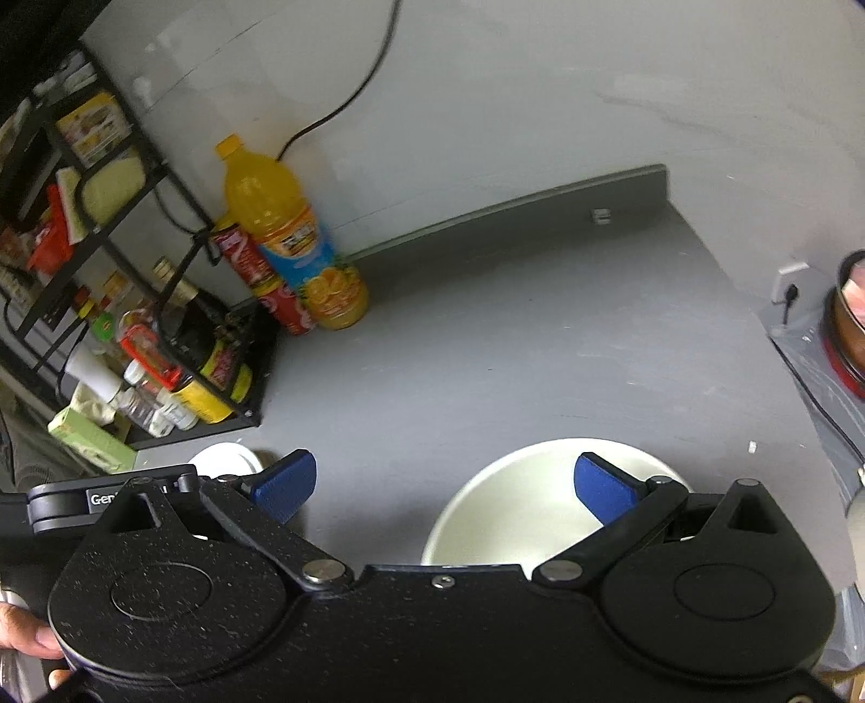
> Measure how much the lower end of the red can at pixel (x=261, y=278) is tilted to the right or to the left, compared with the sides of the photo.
To the right by 38 degrees.
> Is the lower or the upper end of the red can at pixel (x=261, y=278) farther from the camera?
The lower end.
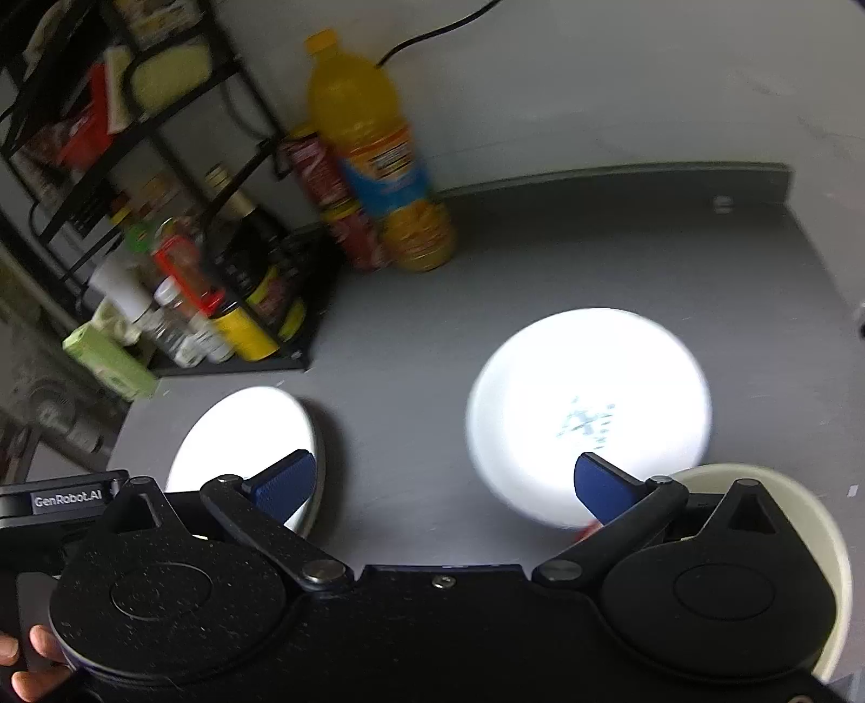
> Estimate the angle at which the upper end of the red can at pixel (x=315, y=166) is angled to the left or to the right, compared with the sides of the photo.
To the left by 25 degrees.
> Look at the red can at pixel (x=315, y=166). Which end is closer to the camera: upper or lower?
The upper end.
